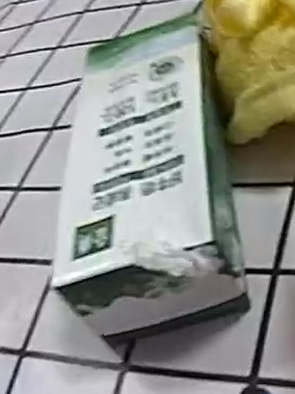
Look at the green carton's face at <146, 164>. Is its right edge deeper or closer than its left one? Closer
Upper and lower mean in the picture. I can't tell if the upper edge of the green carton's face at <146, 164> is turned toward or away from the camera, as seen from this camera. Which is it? Away from the camera
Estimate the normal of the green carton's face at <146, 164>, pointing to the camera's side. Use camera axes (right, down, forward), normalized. (-0.40, -0.64, -0.65)
